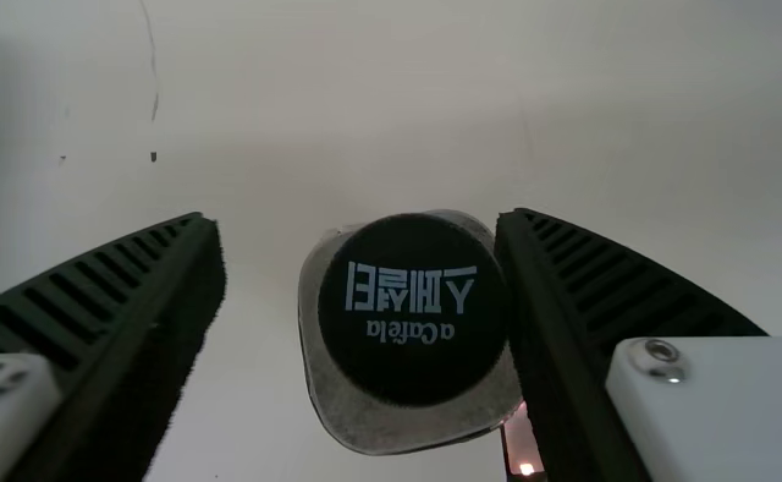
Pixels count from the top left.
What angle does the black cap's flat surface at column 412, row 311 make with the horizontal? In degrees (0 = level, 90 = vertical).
1 degree
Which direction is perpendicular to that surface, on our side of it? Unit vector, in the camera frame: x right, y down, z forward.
x=-0.03, y=-0.23, z=-0.97
